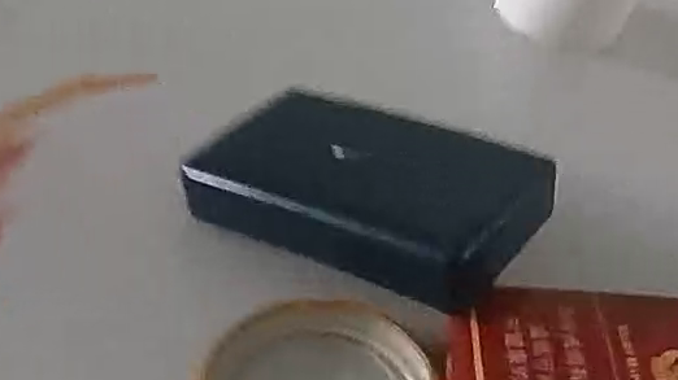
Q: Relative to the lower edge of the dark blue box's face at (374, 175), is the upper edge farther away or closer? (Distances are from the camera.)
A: Farther away.
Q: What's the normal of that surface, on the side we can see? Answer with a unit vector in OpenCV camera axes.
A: [0.00, -0.85, -0.53]
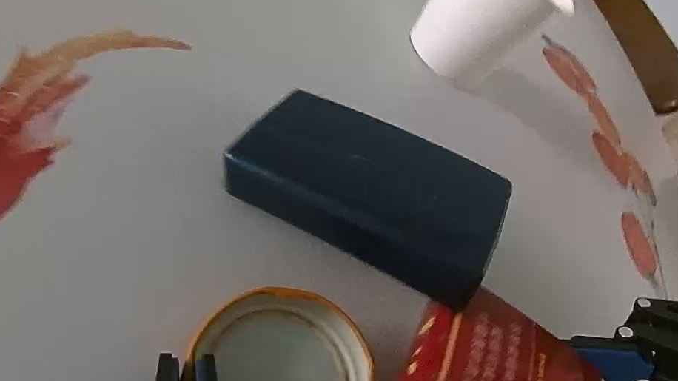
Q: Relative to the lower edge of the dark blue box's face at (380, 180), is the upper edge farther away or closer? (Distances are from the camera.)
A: Farther away.
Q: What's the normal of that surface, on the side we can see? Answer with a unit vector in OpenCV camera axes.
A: [0.27, -0.61, -0.74]
